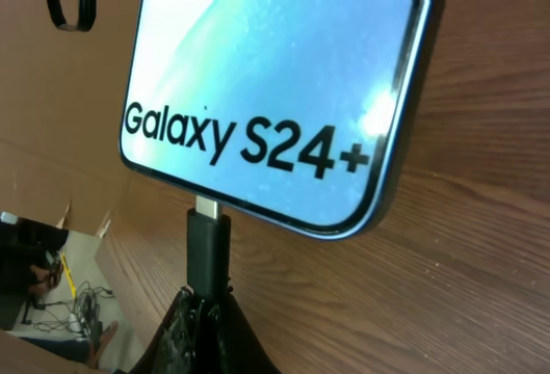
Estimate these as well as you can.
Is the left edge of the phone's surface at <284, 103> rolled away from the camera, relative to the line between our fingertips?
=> yes
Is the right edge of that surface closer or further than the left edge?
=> closer
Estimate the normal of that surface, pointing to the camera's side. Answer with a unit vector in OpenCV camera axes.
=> x=-0.42, y=-0.04, z=-0.91
